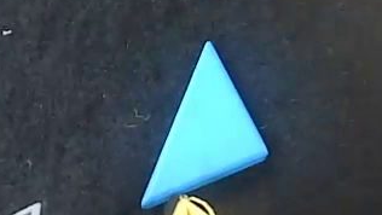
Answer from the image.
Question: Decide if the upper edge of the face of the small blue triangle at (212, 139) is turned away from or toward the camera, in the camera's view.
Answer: Away from the camera

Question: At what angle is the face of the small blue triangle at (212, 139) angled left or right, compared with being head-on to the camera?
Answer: 0 degrees

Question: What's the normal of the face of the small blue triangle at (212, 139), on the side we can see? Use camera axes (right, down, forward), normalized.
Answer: [-0.04, -0.25, -0.97]

